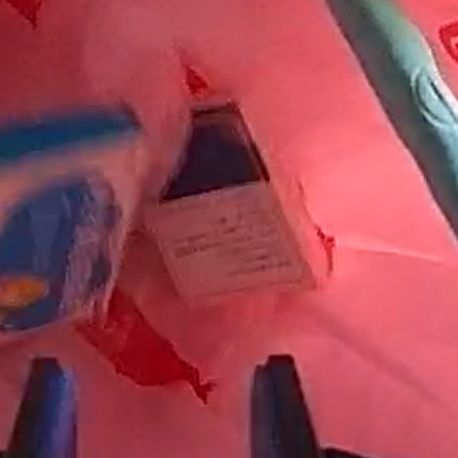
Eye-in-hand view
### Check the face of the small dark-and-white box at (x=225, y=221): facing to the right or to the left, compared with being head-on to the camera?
To the left.

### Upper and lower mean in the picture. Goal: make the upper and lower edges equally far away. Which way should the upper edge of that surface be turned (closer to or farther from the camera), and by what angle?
Turn it 38° farther from the camera.

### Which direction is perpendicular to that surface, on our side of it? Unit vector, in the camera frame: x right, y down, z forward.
x=-0.20, y=0.61, z=-0.77

